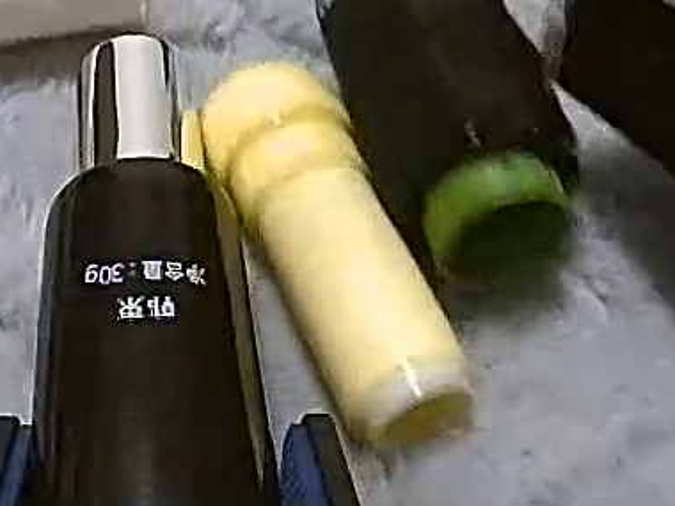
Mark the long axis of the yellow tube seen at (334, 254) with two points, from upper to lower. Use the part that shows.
(240, 66) and (426, 443)
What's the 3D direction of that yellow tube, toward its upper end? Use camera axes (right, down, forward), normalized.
[-0.38, -0.76, 0.54]
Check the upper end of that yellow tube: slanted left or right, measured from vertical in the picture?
left
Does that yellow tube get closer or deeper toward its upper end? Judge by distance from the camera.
deeper
